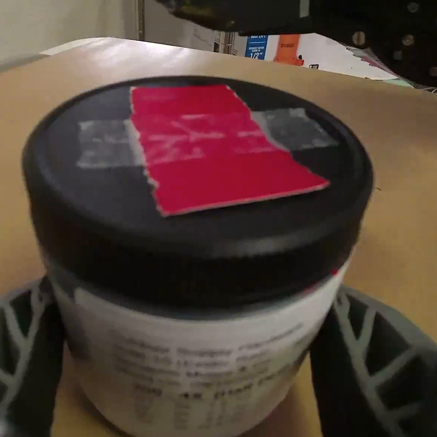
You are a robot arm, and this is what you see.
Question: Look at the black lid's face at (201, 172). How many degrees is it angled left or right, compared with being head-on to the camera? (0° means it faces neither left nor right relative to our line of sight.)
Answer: Right by 8 deg.

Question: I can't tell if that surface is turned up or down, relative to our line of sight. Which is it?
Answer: Up.

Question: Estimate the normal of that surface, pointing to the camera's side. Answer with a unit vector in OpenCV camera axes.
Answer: (0.12, -0.70, -0.71)

